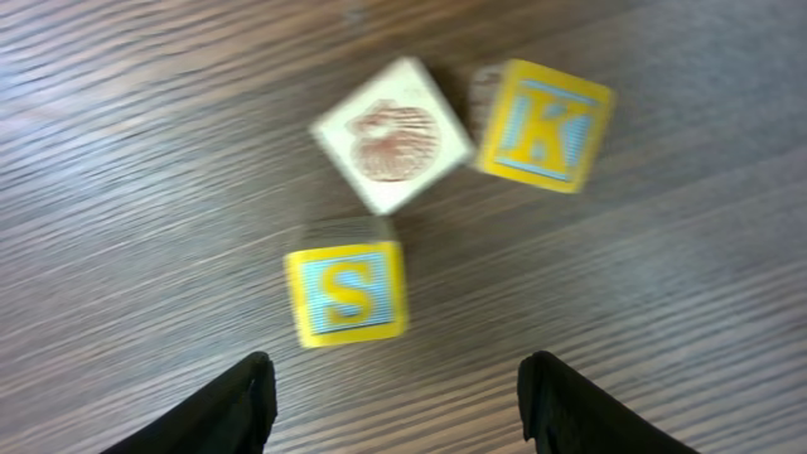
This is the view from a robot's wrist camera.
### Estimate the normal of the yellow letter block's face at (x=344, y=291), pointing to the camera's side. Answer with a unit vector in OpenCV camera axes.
[0.09, 0.26, -0.96]

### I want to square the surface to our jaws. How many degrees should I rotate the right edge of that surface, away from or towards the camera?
turn it 6° towards the camera

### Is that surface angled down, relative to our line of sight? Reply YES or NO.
YES

